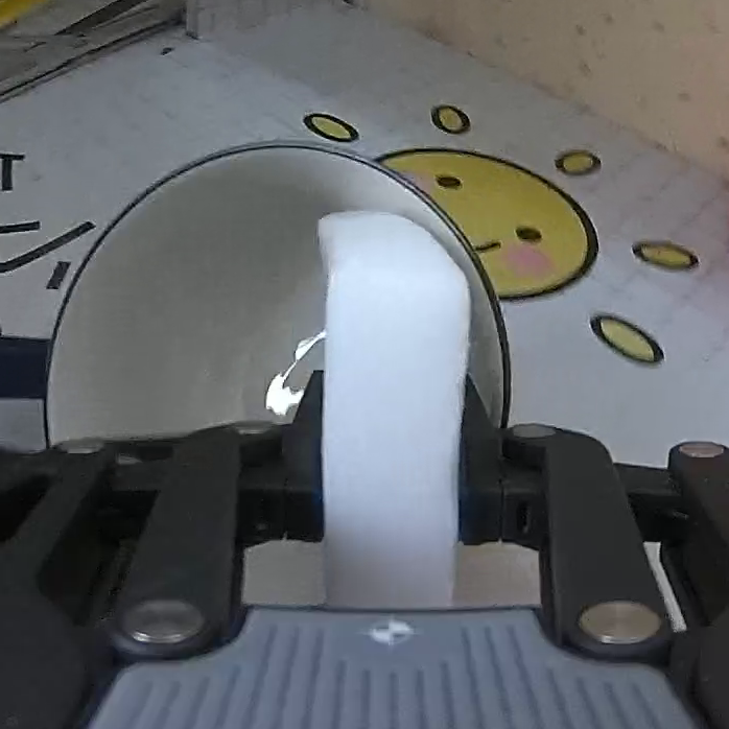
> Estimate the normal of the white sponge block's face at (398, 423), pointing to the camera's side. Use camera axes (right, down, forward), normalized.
[0.00, 0.11, -0.99]
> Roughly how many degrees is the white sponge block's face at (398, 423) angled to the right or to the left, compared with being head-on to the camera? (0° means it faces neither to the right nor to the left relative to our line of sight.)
3° right
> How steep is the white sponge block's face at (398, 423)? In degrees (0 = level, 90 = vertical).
51°
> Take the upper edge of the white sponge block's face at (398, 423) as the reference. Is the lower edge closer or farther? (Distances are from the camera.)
farther
